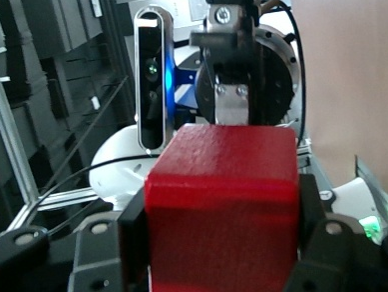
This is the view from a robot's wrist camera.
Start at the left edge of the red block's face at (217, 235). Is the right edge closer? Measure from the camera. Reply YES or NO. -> YES
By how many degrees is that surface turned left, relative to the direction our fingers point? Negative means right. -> 3
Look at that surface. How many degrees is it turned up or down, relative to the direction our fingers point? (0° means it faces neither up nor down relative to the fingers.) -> down by 1°
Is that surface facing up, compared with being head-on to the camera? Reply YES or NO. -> NO
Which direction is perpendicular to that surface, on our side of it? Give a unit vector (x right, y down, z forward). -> x=-0.21, y=0.35, z=-0.91
